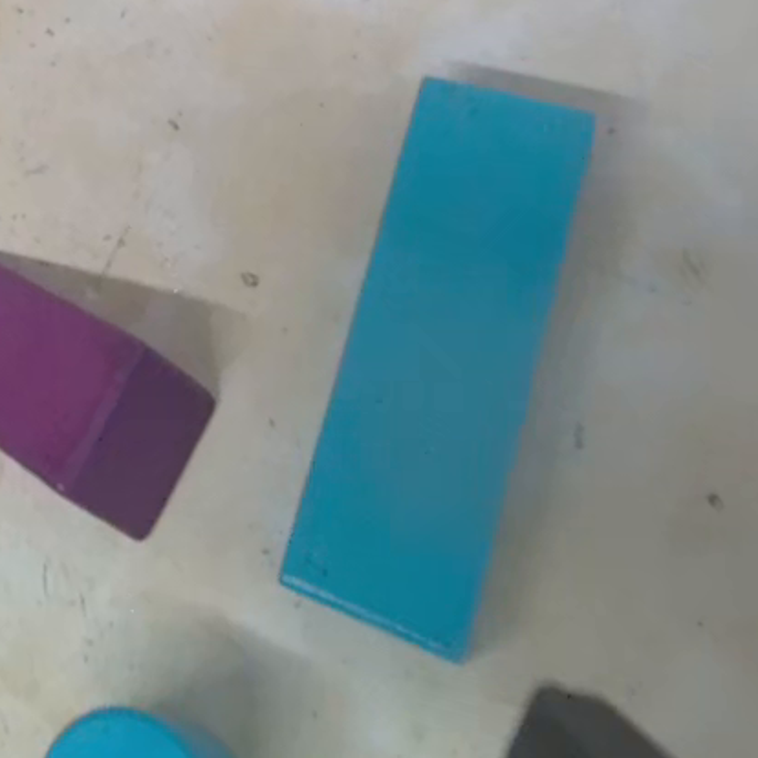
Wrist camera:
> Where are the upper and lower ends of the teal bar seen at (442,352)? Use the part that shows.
(510,90) and (370,626)
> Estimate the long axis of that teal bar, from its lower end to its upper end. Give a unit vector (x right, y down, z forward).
(0.31, -0.94, 0.18)
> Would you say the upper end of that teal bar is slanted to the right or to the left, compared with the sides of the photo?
Right.
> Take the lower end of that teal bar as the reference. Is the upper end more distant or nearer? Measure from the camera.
More distant.
